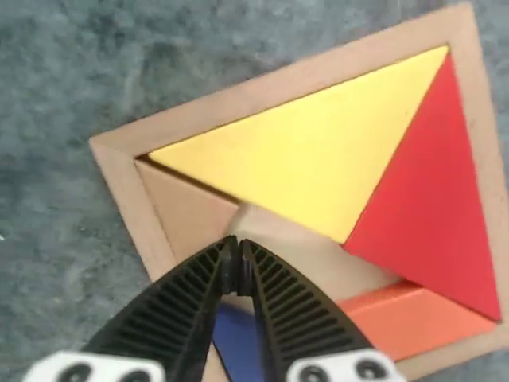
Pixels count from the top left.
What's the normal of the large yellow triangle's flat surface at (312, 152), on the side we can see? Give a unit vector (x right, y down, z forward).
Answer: (0.05, 0.25, -0.97)
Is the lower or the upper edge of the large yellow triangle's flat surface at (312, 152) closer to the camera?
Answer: Upper.
